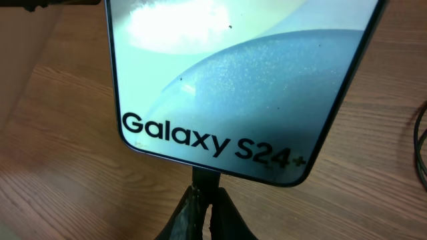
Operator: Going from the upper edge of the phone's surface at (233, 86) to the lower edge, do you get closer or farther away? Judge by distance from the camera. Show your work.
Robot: Normal (right, down, forward): [-0.16, 0.44, -0.88]
Result: Farther away.
